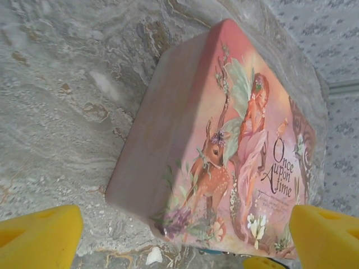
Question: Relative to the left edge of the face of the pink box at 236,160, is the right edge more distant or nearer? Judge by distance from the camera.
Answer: More distant.

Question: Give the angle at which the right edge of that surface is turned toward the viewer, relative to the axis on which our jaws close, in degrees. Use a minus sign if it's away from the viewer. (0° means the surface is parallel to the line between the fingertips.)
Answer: -43

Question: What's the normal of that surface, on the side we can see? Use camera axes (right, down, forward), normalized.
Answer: x=0.67, y=0.00, z=-0.75

